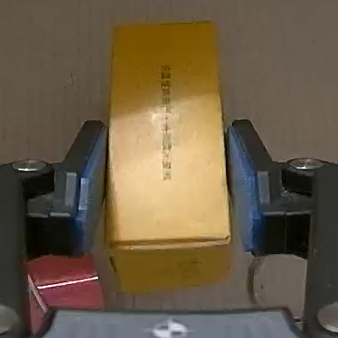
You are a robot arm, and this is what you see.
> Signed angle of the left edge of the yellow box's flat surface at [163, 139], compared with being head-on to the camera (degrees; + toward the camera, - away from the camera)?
-2
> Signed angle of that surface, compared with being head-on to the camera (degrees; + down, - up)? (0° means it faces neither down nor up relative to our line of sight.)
-30
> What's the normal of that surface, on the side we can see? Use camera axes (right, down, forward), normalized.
x=-0.03, y=-0.46, z=-0.89
